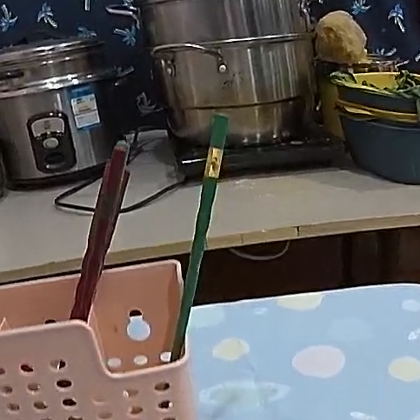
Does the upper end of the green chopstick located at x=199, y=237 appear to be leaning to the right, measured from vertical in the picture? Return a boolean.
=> true
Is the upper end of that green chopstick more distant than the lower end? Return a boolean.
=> false
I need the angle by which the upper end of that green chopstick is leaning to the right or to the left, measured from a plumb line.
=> 20° to the right
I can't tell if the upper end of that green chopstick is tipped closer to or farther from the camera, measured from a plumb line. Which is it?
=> farther from the camera
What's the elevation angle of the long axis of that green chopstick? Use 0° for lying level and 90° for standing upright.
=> 66°
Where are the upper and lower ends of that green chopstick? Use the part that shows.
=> x=221, y=114 and x=174, y=361
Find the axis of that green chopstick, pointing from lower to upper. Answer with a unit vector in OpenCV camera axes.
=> [0.19, -0.98, -0.09]
